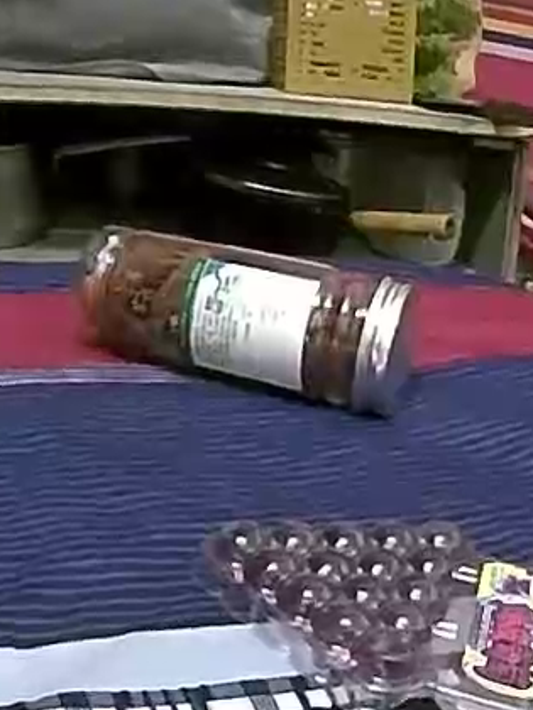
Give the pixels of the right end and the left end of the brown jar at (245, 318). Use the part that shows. (411, 356) and (77, 283)
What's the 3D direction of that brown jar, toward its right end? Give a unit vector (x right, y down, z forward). [0.92, 0.21, -0.32]
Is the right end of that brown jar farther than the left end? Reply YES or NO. NO
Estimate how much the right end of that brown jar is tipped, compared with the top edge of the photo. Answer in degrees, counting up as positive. -12
